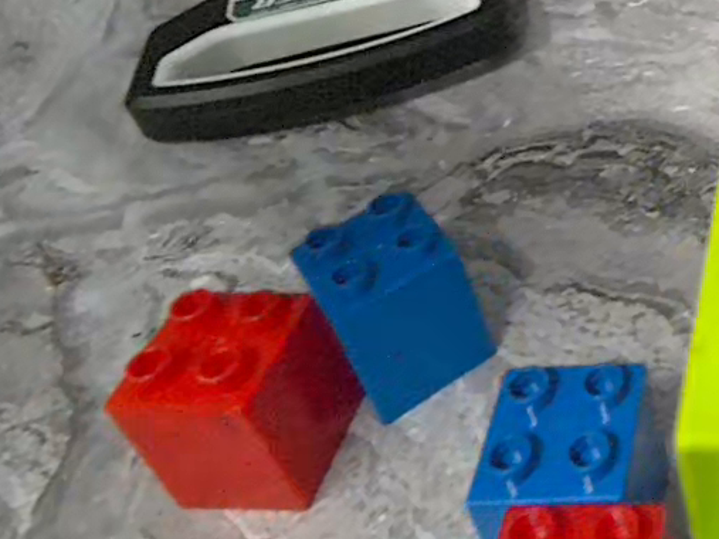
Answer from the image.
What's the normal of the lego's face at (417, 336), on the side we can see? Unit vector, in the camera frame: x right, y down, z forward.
(0.36, 0.52, -0.77)
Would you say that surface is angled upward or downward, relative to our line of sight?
down
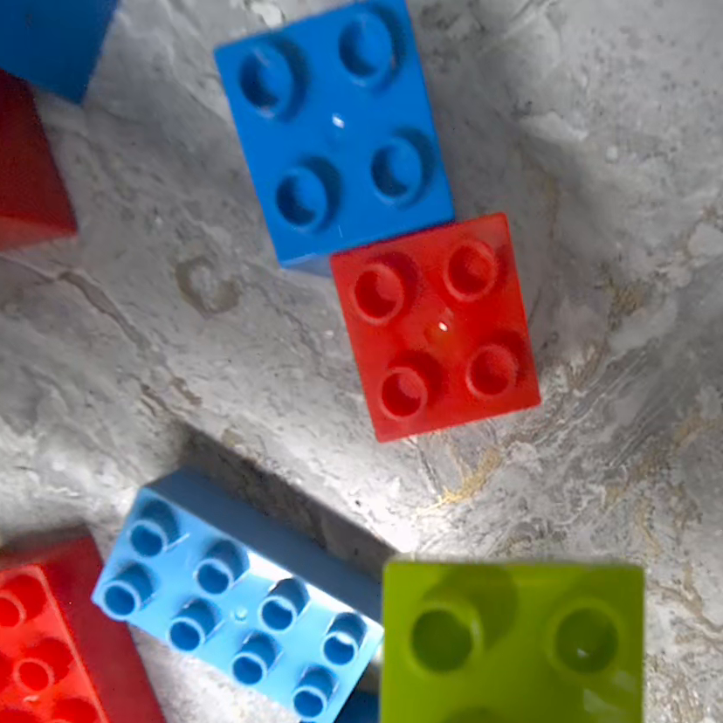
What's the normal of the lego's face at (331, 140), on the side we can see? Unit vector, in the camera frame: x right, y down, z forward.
(-0.25, 0.06, -0.97)
